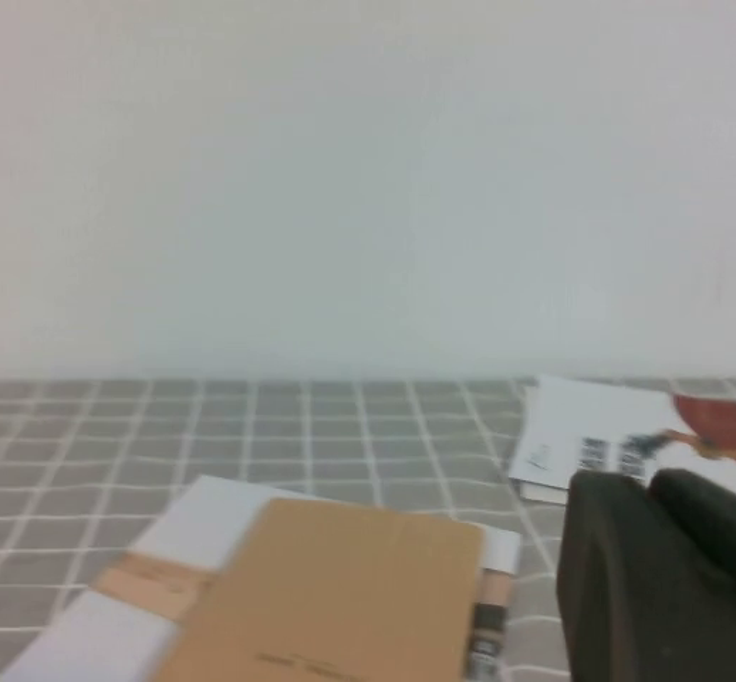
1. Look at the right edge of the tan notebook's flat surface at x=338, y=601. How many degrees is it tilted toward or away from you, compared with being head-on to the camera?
Away by 2°
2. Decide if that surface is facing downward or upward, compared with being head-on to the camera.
Up
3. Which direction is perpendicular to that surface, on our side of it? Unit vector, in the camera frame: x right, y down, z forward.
[0.03, -0.94, -0.34]
